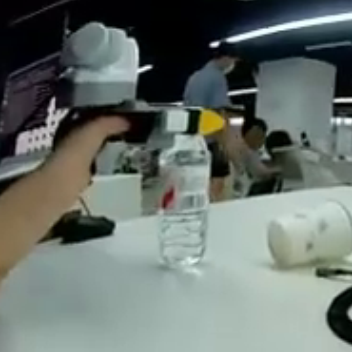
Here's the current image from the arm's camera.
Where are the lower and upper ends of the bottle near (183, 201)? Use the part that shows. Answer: (182, 267) and (187, 135)
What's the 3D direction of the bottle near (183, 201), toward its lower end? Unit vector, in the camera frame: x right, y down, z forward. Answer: (-0.02, 0.99, 0.13)
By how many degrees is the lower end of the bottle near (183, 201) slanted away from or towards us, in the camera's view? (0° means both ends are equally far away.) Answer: away by 11°
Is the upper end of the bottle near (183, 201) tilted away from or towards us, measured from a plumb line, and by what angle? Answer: towards by 4°
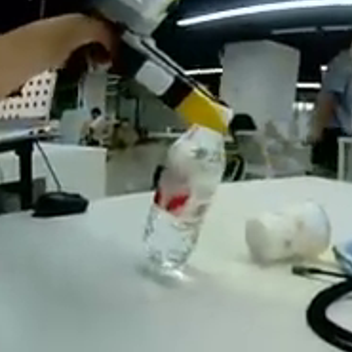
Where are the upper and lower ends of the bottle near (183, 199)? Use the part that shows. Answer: (211, 128) and (159, 271)
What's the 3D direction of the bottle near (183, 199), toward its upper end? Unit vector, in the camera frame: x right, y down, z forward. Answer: (0.32, -0.91, -0.25)
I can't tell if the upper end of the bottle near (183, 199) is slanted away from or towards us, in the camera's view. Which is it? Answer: towards
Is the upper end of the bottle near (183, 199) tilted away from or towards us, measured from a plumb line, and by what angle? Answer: towards by 7°
